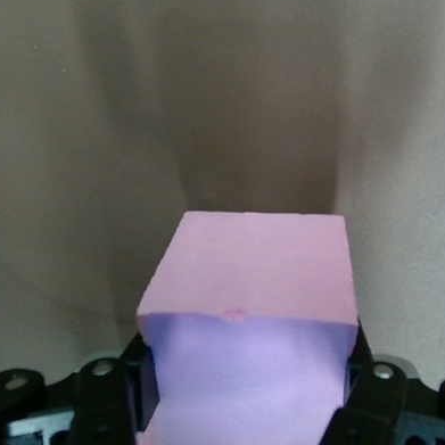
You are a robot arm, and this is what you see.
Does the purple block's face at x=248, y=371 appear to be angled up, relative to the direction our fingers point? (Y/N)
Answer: N
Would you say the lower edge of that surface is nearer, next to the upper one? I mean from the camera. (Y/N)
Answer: N
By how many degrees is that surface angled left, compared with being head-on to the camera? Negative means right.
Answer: 7
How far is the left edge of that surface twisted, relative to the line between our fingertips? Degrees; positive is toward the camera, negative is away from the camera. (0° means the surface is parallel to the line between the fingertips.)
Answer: -2
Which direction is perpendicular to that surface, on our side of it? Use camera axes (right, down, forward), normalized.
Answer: [-0.15, 0.45, -0.88]
